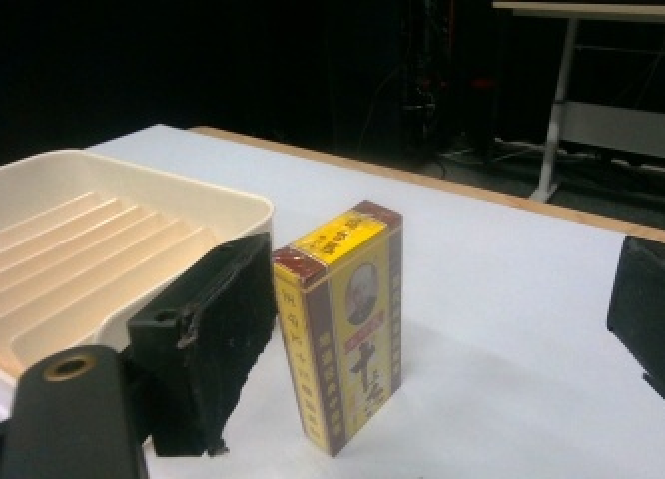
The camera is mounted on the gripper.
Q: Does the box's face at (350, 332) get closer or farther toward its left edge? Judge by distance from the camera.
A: closer
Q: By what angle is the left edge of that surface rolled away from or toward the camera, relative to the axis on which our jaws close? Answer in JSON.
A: {"direction": "toward", "degrees": 50}
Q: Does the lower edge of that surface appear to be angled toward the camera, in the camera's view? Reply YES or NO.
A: NO
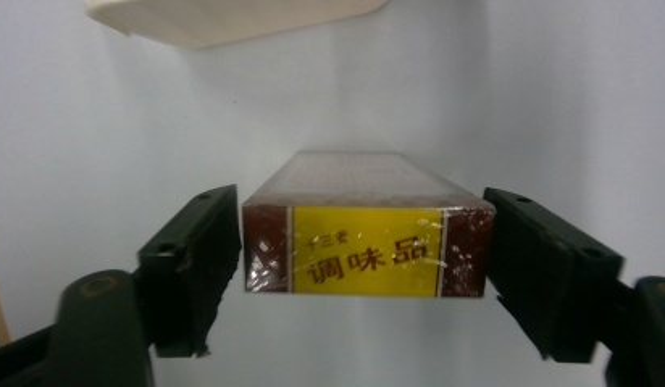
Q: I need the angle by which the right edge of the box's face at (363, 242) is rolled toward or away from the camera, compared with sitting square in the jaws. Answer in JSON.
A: {"direction": "toward", "degrees": 2}
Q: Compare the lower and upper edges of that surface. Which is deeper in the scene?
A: lower
